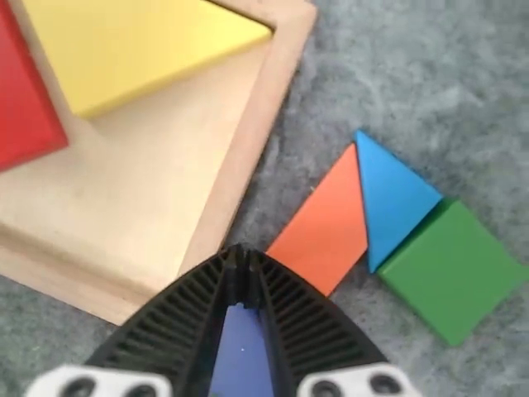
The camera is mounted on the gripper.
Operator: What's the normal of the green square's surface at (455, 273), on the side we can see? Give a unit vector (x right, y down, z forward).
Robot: x=-0.06, y=0.09, z=-0.99
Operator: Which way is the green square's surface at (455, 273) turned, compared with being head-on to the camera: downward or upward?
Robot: down
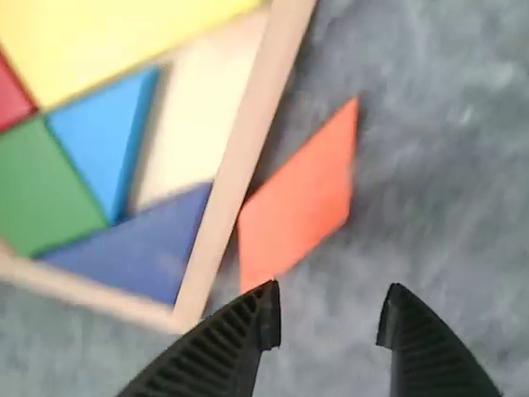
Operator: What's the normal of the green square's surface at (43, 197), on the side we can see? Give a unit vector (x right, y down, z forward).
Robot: x=-0.08, y=0.35, z=-0.93
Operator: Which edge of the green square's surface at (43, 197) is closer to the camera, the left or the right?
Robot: right
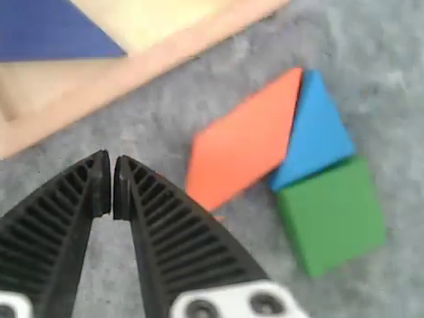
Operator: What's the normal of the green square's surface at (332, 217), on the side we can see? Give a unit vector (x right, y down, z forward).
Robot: x=0.27, y=0.17, z=-0.95
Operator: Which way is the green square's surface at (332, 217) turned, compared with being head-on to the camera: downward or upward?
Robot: down
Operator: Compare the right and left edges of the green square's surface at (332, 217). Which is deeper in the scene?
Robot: right
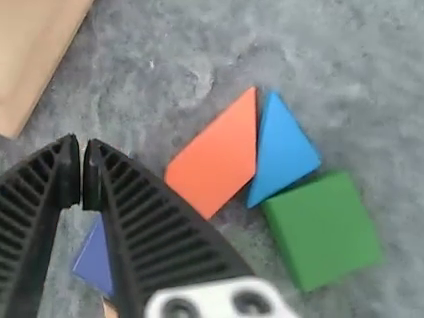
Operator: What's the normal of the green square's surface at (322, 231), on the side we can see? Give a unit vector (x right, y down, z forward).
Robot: x=0.26, y=-0.02, z=-0.97
